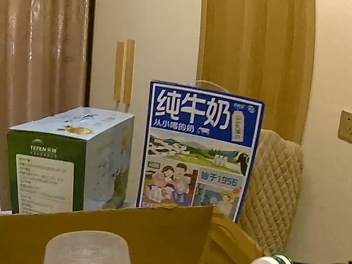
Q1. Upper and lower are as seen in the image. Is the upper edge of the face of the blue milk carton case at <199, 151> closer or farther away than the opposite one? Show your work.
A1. Normal (right, down, forward): x=-0.11, y=0.17, z=-0.98
Result: closer

